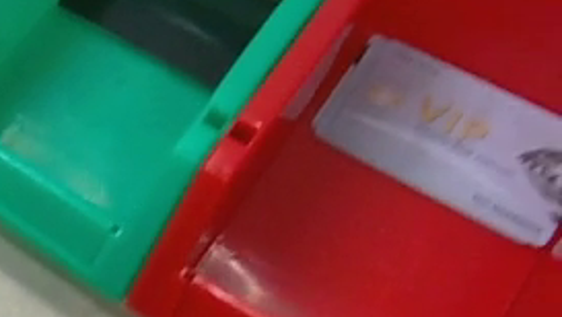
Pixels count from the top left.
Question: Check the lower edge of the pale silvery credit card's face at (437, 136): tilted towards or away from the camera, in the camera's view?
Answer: Towards the camera

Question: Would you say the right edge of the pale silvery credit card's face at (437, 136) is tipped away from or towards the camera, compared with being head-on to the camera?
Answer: Away from the camera

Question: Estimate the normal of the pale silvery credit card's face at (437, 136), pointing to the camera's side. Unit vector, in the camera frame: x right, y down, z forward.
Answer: [0.19, -0.41, -0.89]

